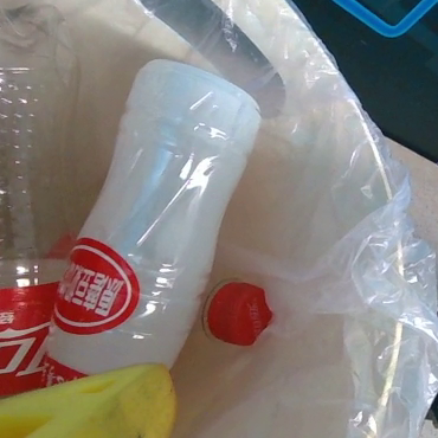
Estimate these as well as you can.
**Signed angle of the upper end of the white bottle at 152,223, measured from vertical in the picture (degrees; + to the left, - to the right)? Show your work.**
Ends: upper 212,74; lower 88,390
Result: -21

